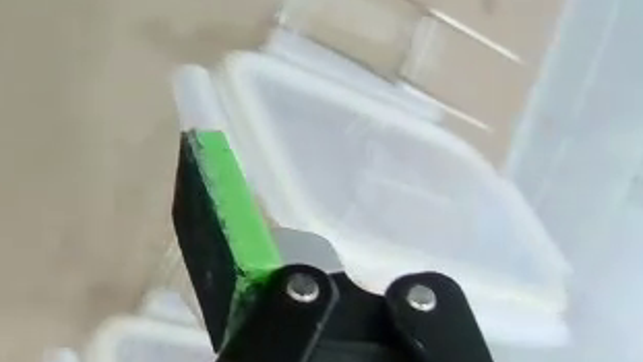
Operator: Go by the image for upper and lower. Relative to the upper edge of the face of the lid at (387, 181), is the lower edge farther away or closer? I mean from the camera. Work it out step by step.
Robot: Normal (right, down, forward): x=0.53, y=-0.75, z=-0.39
Result: closer
